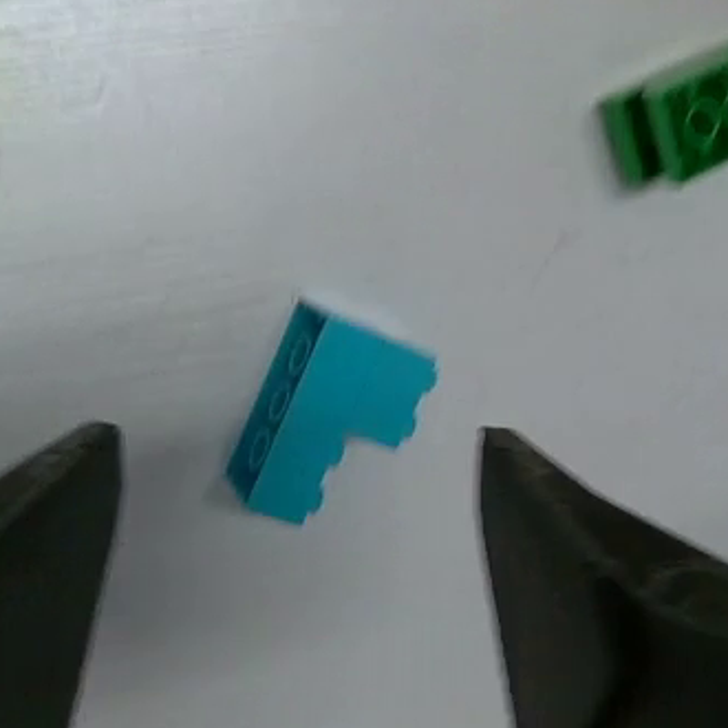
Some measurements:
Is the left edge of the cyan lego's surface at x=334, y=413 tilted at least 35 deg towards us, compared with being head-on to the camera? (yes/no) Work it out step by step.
Normal (right, down, forward): [0.36, 0.21, -0.91]
Result: No

